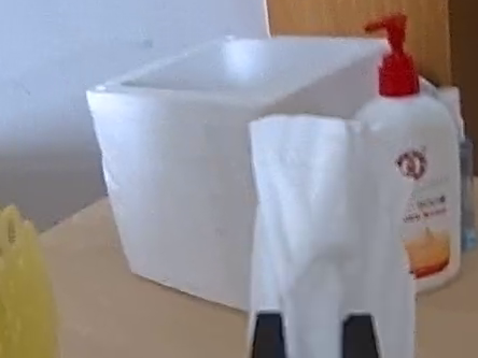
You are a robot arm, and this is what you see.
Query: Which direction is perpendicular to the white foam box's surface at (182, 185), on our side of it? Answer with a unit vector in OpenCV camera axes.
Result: (-0.61, 0.39, -0.69)
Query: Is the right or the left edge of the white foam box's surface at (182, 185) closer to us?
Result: right
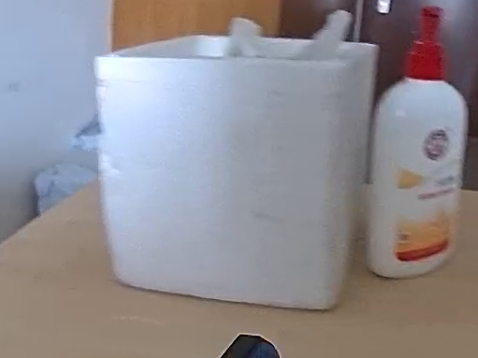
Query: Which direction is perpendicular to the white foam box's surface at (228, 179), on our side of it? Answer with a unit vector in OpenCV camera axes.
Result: (-0.31, 0.30, -0.90)
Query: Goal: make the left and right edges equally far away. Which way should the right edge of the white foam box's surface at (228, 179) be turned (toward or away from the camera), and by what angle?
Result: turn it 20 degrees away from the camera
